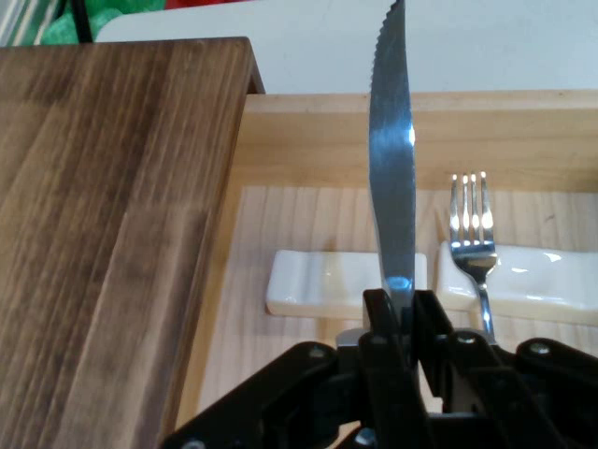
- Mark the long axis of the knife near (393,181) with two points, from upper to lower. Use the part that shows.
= (386,1) and (401,353)
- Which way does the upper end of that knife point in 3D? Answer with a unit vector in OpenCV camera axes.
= [-0.06, -1.00, -0.08]
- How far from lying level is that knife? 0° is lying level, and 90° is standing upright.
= 34 degrees
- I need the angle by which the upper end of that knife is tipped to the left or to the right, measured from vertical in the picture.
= to the left by 2 degrees
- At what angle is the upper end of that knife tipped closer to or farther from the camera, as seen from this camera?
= closer to the camera by 1 degree
